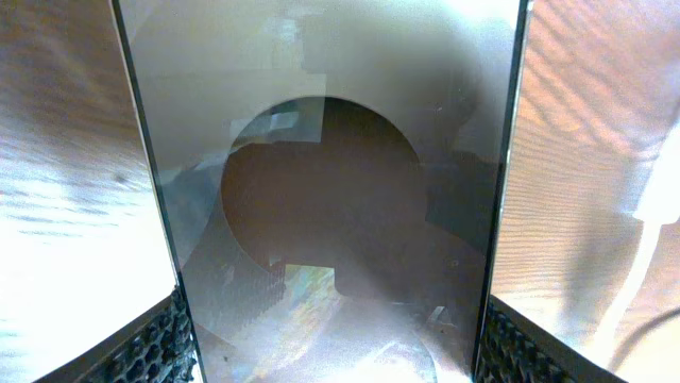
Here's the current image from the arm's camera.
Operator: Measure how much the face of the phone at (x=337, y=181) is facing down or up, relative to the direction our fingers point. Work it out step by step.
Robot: Normal (right, down, forward): (-0.04, 0.33, -0.94)
Fingers: (0.01, -0.44, 0.90)
Result: 7° up
